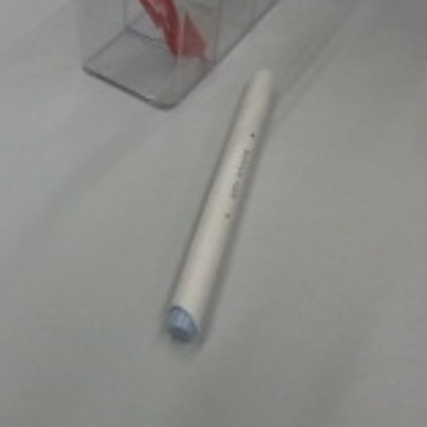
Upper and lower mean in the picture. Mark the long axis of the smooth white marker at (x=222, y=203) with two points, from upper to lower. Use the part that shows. (x=266, y=71) and (x=177, y=340)
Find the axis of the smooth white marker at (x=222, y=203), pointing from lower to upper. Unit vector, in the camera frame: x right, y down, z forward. (0.27, -0.77, 0.58)
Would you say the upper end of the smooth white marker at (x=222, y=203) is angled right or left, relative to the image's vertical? Right.
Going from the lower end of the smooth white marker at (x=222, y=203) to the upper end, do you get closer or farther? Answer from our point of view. Farther.
